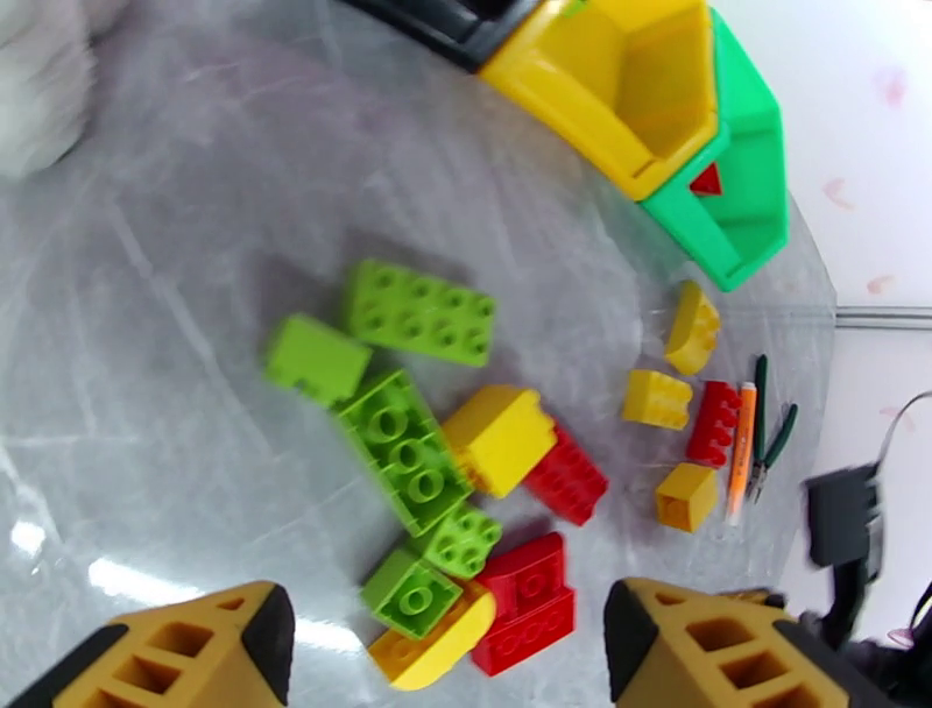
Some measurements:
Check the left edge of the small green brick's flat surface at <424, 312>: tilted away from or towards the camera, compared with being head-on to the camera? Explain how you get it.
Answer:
Normal (right, down, forward): x=0.55, y=0.03, z=-0.83
Result: Towards
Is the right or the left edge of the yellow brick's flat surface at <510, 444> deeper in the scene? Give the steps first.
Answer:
Normal (right, down, forward): x=0.55, y=0.02, z=-0.84
Result: Right
